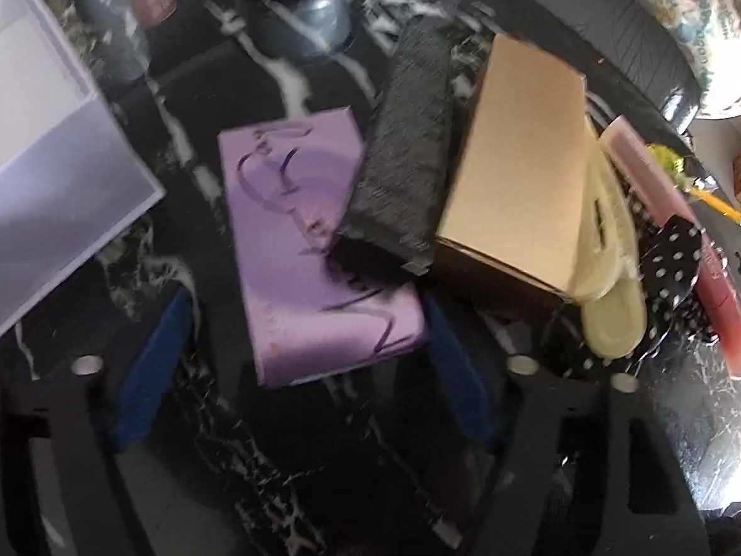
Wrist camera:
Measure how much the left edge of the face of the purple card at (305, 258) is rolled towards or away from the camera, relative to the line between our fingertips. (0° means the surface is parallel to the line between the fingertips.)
Away by 3°
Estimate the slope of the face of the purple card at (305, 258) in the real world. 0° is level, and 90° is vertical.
2°
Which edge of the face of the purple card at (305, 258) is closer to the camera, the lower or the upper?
Lower
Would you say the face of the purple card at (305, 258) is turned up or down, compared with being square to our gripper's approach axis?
Up
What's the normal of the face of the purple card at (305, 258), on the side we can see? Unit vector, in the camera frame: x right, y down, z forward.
[0.12, -0.28, -0.95]
